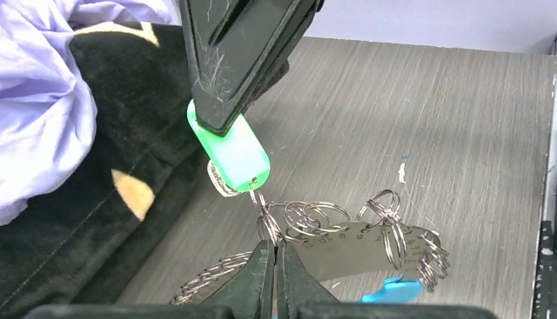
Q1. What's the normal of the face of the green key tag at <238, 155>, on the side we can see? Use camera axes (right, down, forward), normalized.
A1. x=0.11, y=-0.24, z=-0.97

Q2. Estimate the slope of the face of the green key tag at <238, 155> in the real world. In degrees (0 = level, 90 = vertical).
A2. 34 degrees.

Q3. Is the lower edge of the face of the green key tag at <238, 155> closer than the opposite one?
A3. Yes.

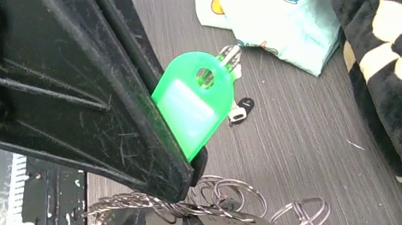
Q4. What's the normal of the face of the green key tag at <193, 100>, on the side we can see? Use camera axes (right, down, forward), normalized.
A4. x=-0.40, y=0.24, z=-0.88

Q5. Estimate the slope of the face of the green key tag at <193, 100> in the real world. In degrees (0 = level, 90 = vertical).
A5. 50 degrees.

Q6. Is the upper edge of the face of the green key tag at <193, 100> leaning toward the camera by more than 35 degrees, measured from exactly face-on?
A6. No.

